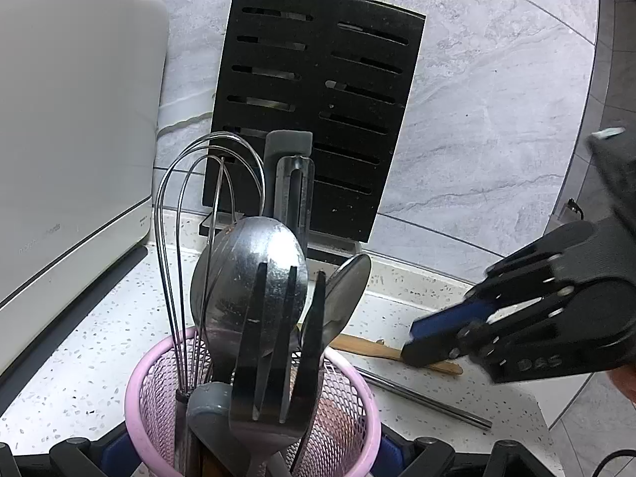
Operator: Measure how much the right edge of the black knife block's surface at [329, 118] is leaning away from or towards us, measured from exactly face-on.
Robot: 0 degrees.
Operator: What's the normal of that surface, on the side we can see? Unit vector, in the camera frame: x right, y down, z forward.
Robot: (-0.04, 0.35, -0.94)
